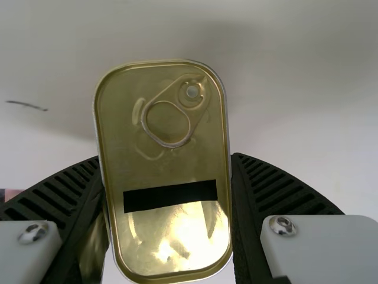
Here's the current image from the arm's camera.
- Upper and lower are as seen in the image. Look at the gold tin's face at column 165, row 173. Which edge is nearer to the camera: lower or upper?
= upper
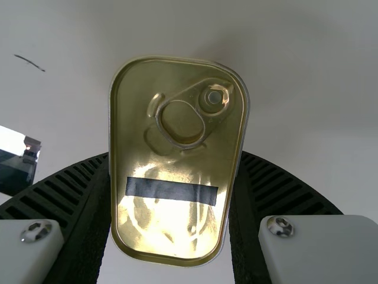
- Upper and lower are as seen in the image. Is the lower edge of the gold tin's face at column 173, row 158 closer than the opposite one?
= no
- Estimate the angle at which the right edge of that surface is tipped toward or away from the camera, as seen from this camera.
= 7 degrees toward
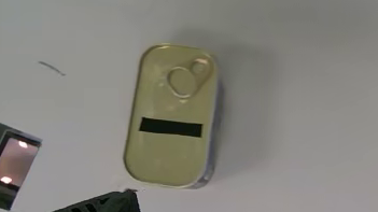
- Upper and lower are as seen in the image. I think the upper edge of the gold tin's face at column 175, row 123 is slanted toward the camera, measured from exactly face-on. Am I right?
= no
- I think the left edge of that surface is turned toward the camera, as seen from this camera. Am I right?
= no
